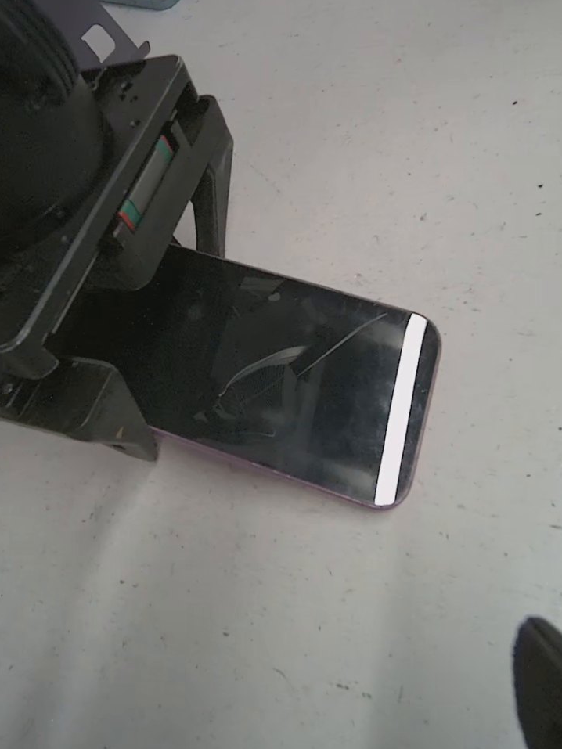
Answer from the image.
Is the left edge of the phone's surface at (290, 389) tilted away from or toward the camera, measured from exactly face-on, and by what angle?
1° away.
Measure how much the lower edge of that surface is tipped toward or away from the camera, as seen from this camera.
6° toward.
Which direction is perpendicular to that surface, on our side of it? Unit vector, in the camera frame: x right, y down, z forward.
x=-0.03, y=-0.14, z=-0.99
